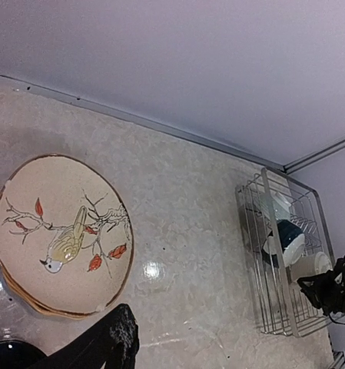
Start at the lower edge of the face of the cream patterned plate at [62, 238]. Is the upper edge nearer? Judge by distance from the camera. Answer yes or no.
no

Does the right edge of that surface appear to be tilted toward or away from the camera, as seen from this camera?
away

